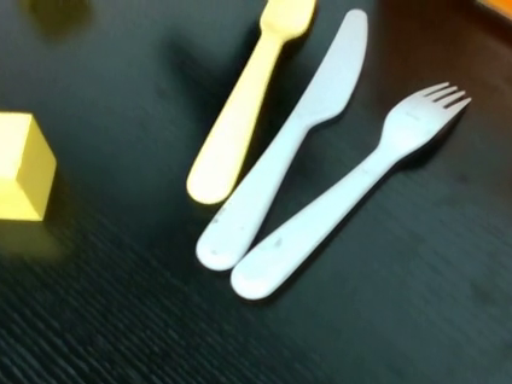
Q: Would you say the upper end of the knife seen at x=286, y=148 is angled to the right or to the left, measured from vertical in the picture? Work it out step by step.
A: Ends: upper x=372, y=18; lower x=207, y=267
Result: right
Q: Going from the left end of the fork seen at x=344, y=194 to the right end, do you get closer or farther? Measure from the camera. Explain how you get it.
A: Ends: right x=457, y=84; left x=240, y=295
Axis, left to right (right, down, forward): x=0.69, y=-0.63, z=0.36
Result: farther
